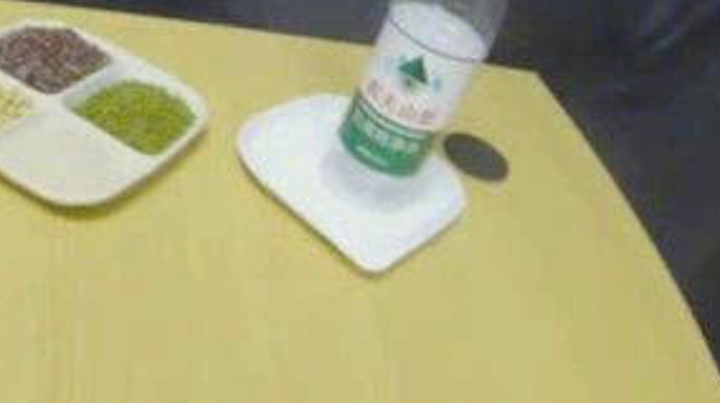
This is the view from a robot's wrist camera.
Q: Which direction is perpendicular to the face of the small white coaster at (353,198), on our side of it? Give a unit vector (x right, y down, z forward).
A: (0.34, -0.68, -0.64)
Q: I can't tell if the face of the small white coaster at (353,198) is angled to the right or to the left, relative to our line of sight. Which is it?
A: right
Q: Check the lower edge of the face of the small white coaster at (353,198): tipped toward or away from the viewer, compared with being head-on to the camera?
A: toward
